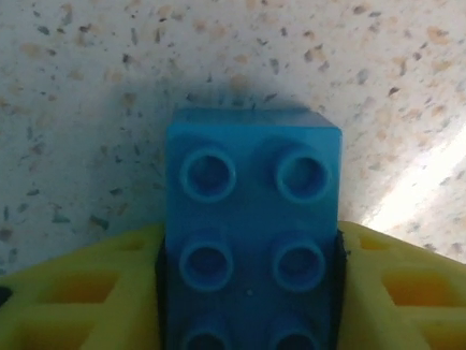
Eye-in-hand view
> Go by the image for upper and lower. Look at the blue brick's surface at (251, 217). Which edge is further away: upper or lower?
the lower edge
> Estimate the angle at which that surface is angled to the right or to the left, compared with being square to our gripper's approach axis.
5 degrees to the right
